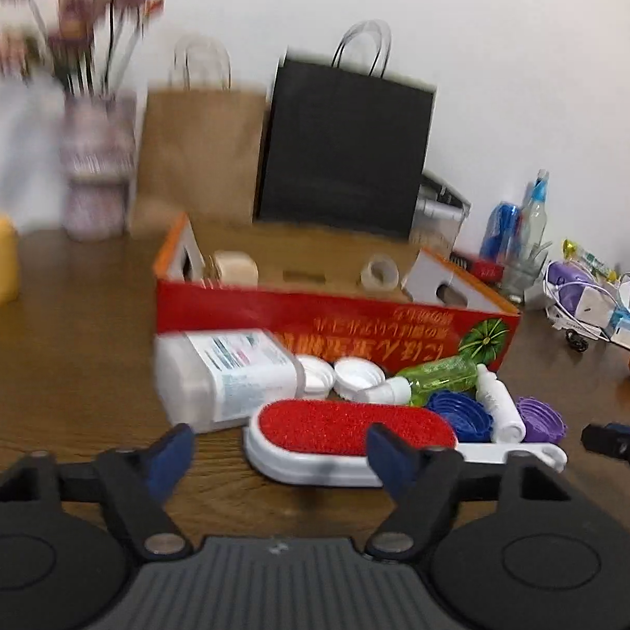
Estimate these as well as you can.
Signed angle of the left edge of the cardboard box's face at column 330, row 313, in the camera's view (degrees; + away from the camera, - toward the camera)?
-17
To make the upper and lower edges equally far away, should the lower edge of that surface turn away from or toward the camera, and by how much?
Turn it toward the camera by 28°.
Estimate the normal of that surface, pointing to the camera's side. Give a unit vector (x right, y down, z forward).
[0.23, 0.46, -0.86]
